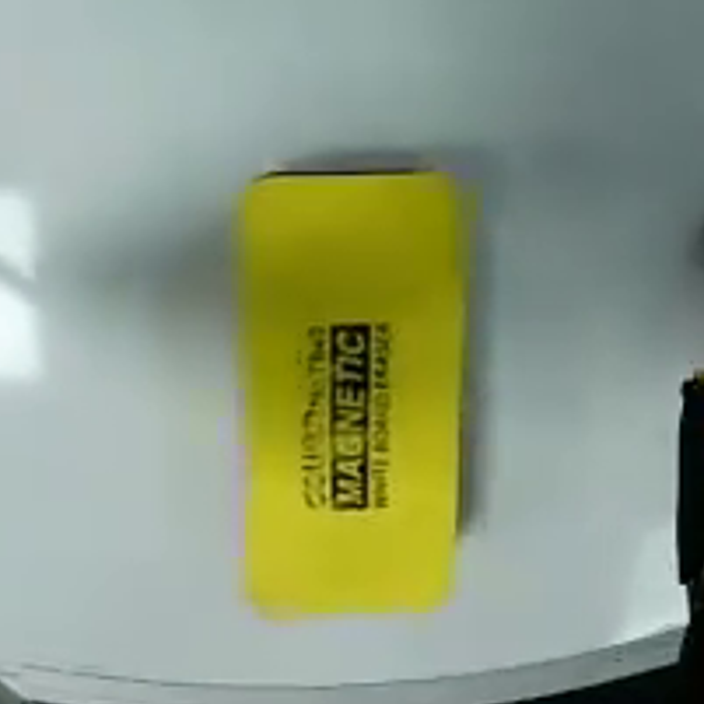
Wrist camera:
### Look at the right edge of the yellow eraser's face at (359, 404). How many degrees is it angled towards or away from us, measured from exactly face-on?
Away by 6 degrees

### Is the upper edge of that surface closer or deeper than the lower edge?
Closer

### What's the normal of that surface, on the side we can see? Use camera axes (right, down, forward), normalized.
[0.10, 0.27, -0.96]

